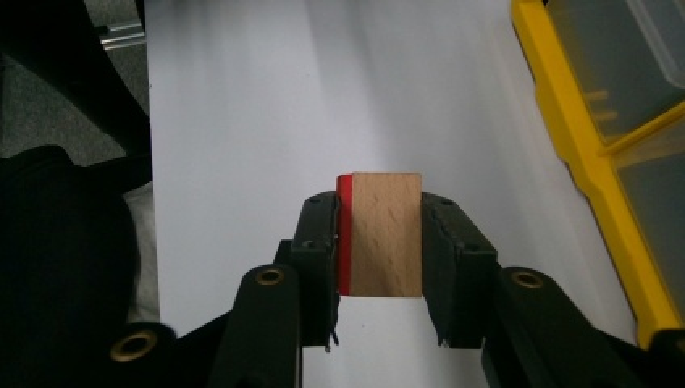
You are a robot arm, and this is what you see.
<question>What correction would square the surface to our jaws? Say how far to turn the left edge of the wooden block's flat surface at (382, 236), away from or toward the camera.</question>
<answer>Turn it 2° toward the camera.</answer>
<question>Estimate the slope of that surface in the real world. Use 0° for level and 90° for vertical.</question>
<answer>5°.</answer>
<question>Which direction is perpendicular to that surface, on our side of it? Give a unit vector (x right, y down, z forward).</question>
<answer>[-0.02, -0.17, -0.99]</answer>
